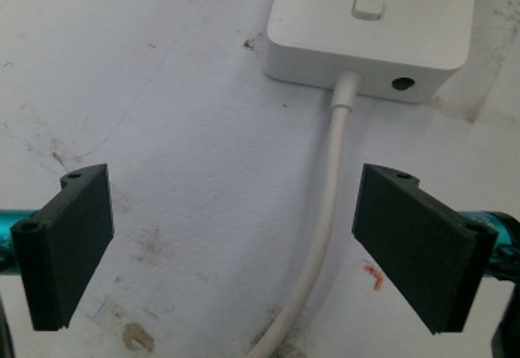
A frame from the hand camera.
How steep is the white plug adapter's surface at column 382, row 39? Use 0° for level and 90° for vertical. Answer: 1°
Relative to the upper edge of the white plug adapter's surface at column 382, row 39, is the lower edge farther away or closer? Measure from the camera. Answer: closer
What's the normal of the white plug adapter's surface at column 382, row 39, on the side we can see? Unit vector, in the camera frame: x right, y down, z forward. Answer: x=0.03, y=-0.26, z=-0.96
